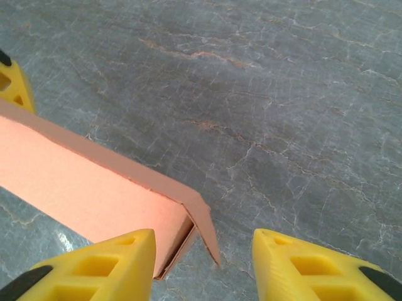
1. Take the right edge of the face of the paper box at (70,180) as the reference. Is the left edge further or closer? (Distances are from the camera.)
Further
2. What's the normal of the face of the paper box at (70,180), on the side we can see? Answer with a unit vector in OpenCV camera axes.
x=-0.16, y=-0.16, z=-0.97
